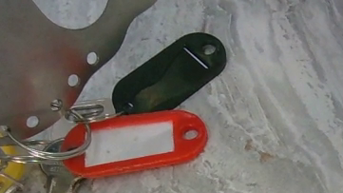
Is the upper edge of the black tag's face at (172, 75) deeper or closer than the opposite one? deeper
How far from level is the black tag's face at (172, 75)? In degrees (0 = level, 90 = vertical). 3 degrees
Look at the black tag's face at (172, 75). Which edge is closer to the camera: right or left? the right edge
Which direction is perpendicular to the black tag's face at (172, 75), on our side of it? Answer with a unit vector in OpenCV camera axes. (-0.28, -0.63, -0.72)
